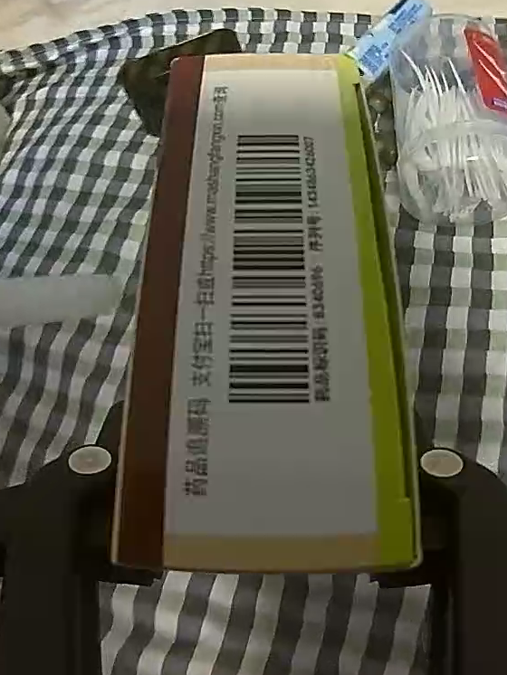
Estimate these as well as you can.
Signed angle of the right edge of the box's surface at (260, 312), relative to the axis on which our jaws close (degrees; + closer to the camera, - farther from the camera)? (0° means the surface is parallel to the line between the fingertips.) 2
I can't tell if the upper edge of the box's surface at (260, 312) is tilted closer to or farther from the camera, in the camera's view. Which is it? farther
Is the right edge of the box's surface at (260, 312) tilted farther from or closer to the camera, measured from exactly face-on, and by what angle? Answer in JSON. {"direction": "closer", "degrees": 2}
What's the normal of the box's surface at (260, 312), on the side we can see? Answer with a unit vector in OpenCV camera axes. (-0.04, -0.38, -0.92)
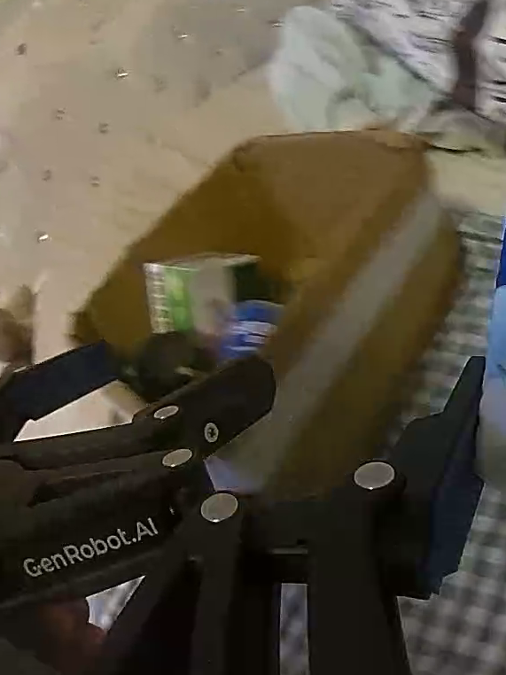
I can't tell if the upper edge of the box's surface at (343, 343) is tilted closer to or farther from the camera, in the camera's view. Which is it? closer
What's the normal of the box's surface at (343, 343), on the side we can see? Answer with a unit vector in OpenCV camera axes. (0.64, 0.15, -0.76)
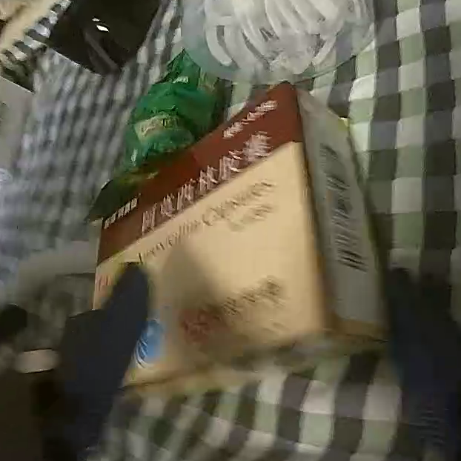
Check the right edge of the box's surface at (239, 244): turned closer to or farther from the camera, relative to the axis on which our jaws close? closer
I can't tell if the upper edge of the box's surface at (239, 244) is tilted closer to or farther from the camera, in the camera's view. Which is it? farther
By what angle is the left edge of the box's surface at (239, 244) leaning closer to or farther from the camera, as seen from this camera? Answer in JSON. {"direction": "farther", "degrees": 45}
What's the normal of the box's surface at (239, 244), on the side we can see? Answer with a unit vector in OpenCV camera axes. (-0.70, -0.25, -0.67)
